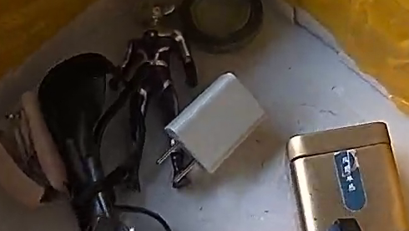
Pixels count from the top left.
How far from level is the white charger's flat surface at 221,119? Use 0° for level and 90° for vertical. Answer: 35°
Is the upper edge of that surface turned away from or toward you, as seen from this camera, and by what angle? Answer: toward me by 5°
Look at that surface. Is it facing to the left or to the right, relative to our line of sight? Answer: to the right
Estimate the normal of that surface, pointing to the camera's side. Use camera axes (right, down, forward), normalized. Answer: x=0.31, y=0.07, z=-0.95
